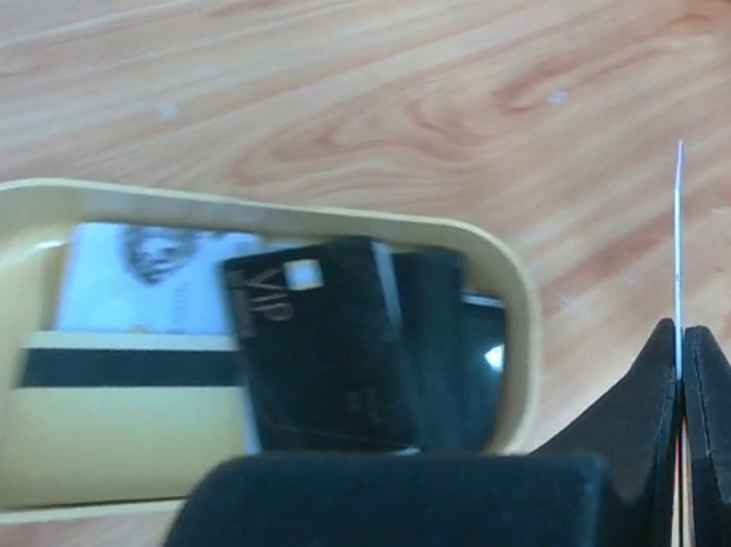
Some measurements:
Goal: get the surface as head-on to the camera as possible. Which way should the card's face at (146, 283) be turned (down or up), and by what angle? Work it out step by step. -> Normal (right, down, forward): (0.00, -0.27, -0.96)
Result: Turn it down by 16°
